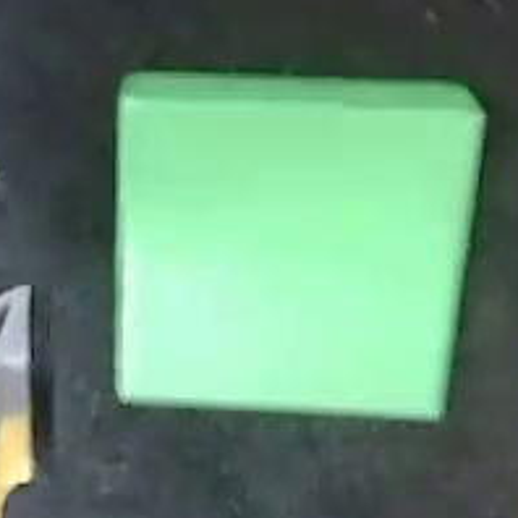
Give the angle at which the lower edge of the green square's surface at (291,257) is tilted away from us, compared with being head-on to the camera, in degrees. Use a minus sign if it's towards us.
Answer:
24
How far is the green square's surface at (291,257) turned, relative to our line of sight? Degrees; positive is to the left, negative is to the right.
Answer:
-3
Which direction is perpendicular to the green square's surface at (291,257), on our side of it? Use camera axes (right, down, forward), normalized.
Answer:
[0.03, 0.40, -0.91]
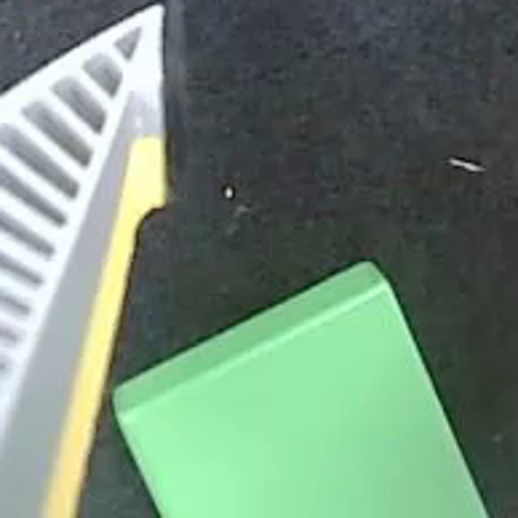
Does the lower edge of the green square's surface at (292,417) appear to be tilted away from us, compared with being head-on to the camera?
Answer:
Yes.
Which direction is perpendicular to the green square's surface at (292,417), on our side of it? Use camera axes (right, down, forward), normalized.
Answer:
[0.24, 0.27, -0.93]
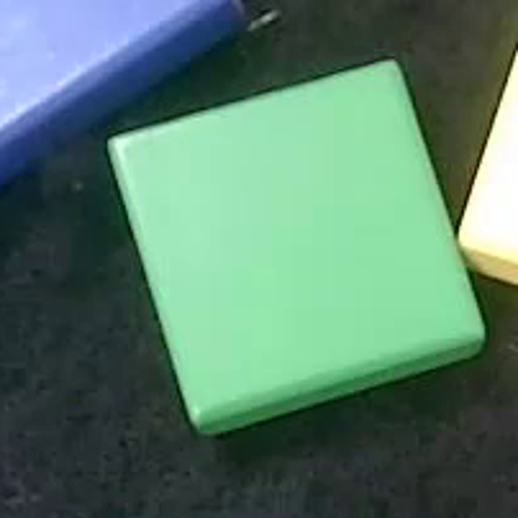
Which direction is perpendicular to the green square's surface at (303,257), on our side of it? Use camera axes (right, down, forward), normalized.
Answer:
[-0.05, -0.33, -0.94]
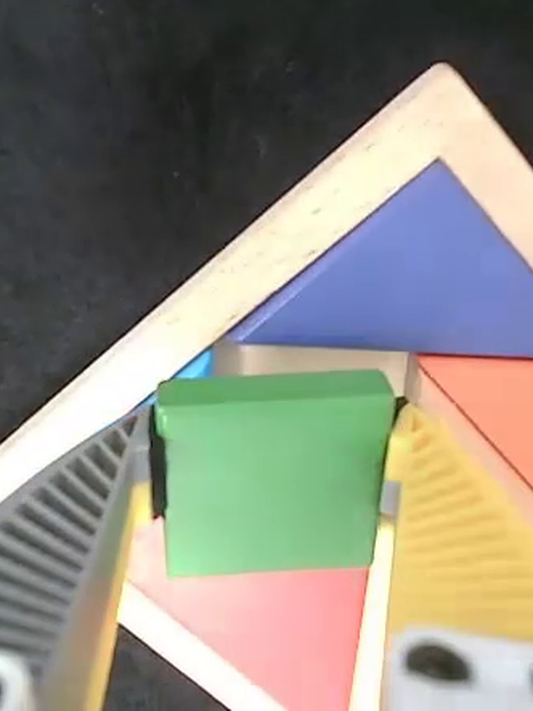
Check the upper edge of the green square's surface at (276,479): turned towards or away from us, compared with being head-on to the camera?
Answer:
Towards.
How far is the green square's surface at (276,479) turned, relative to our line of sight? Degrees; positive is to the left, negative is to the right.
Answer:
-7
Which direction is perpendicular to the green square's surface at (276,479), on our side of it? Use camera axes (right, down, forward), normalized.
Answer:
[0.08, 0.49, -0.87]
